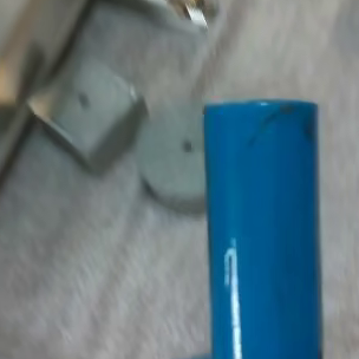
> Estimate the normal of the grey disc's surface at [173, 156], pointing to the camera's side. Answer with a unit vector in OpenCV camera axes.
x=-0.20, y=-0.35, z=-0.92
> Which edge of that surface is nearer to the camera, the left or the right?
right
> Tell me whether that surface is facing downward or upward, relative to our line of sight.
up
